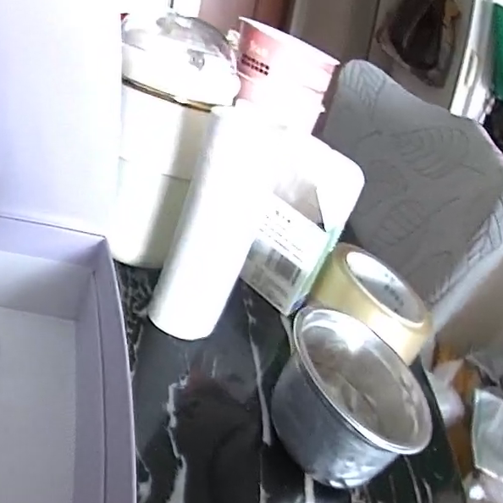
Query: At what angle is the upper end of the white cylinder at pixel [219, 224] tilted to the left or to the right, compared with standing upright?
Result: 2 degrees left
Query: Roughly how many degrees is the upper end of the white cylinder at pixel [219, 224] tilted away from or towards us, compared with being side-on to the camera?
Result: 24 degrees towards
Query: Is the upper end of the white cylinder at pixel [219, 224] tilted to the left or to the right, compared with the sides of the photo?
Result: Right
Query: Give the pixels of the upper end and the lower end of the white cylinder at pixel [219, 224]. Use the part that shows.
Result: [254, 108] and [174, 337]
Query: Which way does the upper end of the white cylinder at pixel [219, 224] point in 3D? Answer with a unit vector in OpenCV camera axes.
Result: [0.39, -0.83, -0.40]
